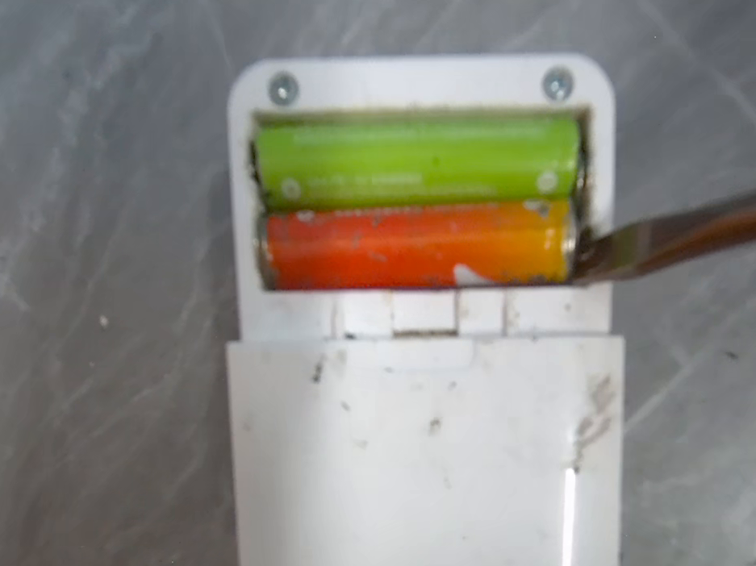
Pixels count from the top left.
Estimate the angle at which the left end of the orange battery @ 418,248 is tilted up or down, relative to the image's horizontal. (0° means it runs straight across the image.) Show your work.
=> Ends: left 258,251; right 575,245
Result: 1° down
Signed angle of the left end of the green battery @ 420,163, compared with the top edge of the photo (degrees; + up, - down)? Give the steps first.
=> Ends: left 257,174; right 584,153
Result: -4
